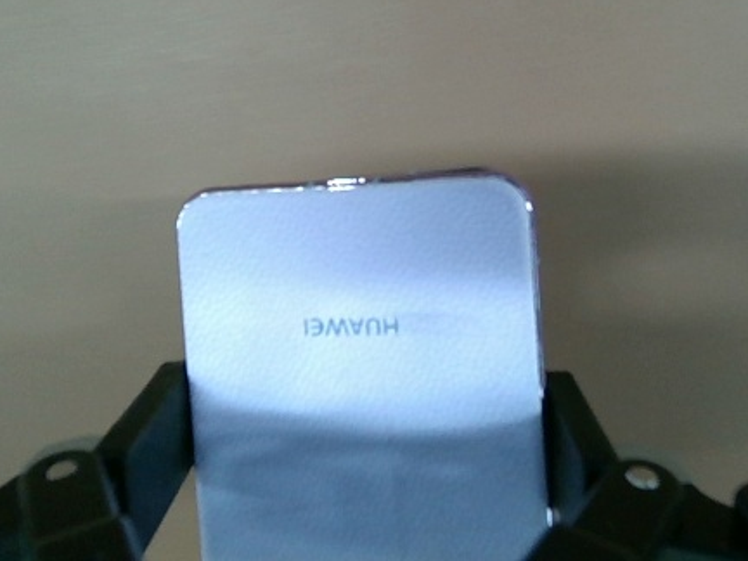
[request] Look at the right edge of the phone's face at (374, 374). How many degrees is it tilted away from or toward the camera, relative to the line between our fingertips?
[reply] Toward the camera by 5 degrees
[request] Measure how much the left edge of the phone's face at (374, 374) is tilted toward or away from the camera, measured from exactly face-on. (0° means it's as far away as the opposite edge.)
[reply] Away from the camera by 8 degrees
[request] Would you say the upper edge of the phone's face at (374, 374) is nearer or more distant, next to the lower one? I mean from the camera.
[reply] Nearer
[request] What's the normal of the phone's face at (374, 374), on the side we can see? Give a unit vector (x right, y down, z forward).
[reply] (-0.14, 0.22, -0.97)
